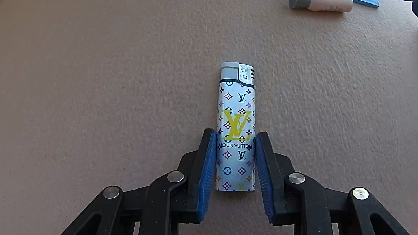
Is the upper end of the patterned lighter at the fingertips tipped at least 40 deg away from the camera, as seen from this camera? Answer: no
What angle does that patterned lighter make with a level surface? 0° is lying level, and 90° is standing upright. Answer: 3 deg
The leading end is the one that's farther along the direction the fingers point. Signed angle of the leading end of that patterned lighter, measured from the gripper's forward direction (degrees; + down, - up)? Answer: -45
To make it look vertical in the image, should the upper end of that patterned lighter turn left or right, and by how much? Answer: turn it 1 deg left
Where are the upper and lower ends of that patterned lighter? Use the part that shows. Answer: column 237, row 61 and column 234, row 191
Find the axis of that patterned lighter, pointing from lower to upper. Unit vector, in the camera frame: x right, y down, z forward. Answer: x=0.08, y=-0.94, z=0.33
